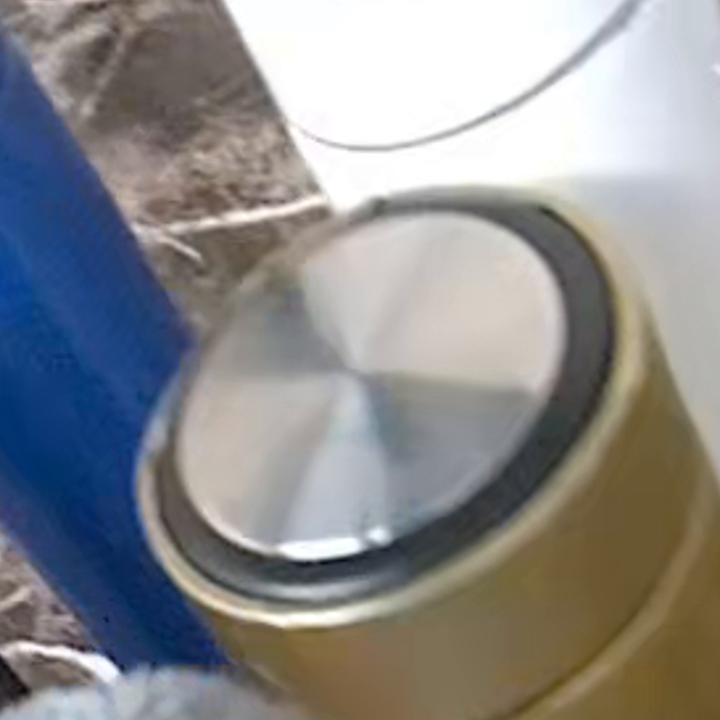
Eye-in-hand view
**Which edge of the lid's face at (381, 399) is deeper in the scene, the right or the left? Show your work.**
Normal (right, down, forward): [-0.38, -0.62, -0.69]
Result: The left edge

